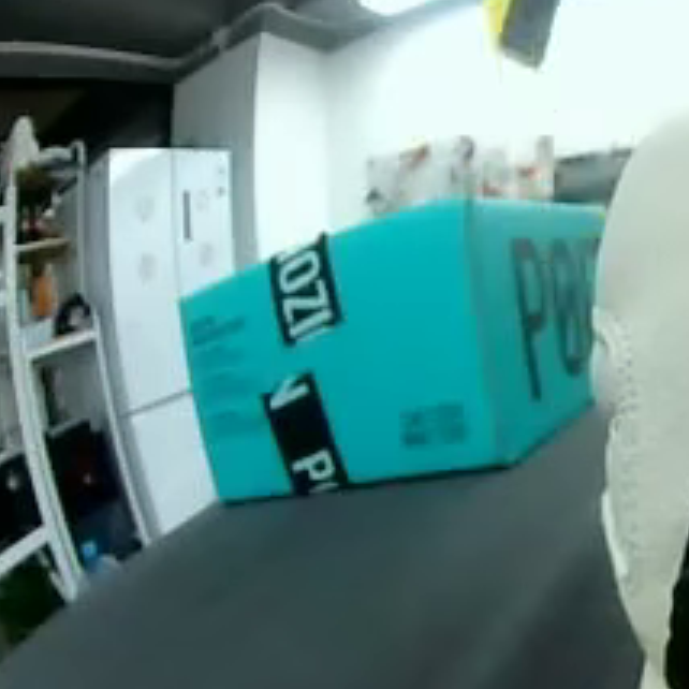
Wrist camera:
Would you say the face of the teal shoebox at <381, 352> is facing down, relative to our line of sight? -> Yes.
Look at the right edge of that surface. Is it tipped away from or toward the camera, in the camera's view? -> Toward the camera.
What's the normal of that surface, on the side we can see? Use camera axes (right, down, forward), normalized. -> (-0.60, 0.17, -0.78)
